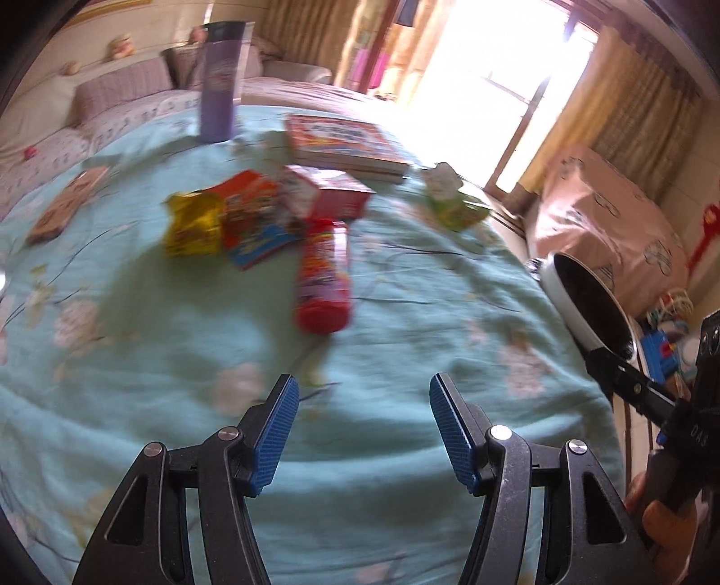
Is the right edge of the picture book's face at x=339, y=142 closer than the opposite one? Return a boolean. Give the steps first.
Normal (right, down, forward): [0.29, -0.60, -0.74]
Result: false

